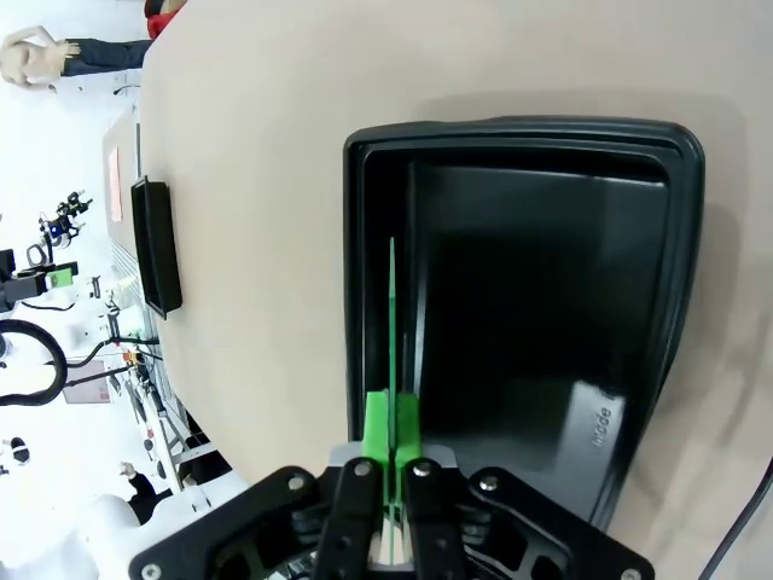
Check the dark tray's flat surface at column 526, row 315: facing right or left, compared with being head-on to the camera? left
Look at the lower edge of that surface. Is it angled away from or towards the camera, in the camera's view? away from the camera
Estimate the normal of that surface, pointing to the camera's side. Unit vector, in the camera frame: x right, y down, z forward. x=-0.73, y=0.18, z=-0.66
